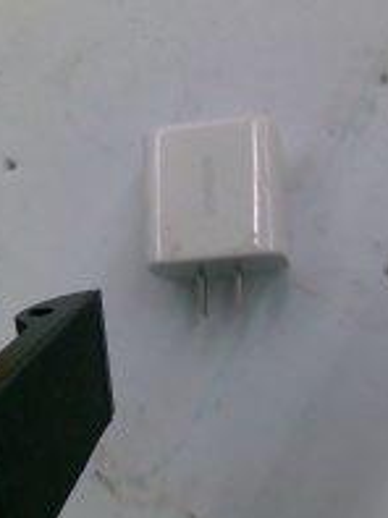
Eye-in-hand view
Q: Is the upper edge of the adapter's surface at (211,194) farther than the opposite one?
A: yep
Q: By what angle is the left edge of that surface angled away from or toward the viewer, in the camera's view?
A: 11 deg away from the viewer
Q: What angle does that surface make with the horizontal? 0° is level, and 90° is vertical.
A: 3 deg
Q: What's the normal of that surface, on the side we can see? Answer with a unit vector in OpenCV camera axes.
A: [-0.20, -0.31, -0.93]
